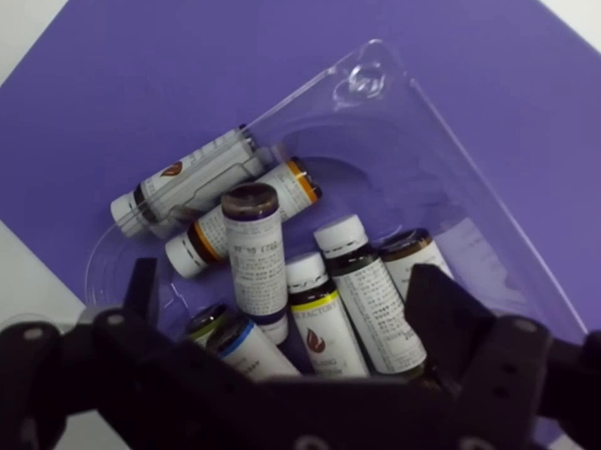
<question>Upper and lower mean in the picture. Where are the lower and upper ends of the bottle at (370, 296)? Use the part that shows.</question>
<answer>(408, 379) and (334, 220)</answer>
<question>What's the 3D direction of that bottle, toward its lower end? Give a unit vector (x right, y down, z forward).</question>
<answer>(0.41, 0.91, 0.08)</answer>
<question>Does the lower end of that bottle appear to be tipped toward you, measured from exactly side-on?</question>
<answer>No.</answer>
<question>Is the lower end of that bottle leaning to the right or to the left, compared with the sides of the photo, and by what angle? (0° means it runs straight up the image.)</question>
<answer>Right by 25 deg.</answer>
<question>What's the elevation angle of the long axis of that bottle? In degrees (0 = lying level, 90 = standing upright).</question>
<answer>1 deg.</answer>
